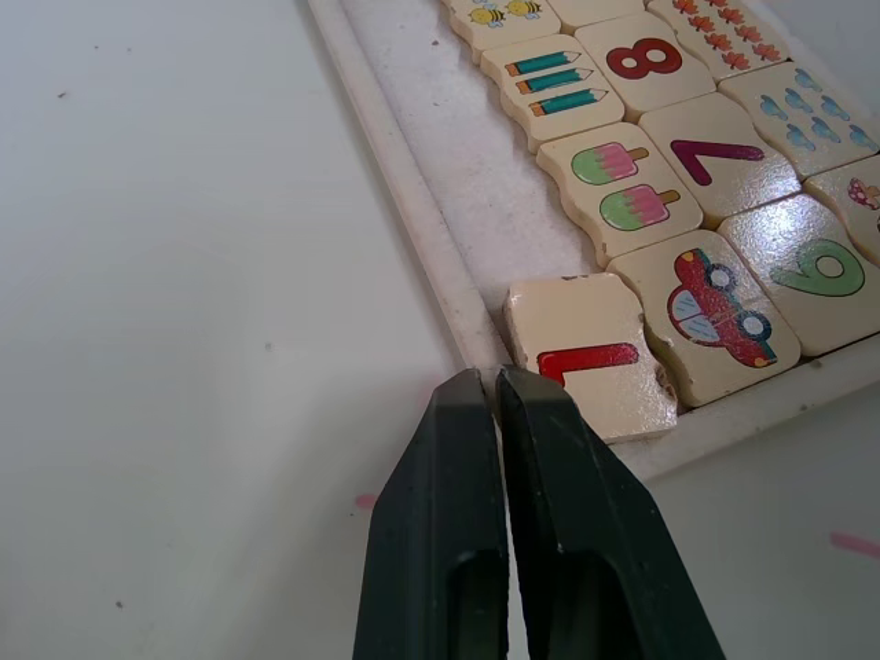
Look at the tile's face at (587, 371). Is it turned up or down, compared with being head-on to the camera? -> up
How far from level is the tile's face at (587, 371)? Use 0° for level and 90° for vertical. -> 5 degrees
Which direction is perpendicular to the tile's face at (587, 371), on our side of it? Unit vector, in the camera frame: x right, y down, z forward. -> (0.06, -0.44, -0.89)
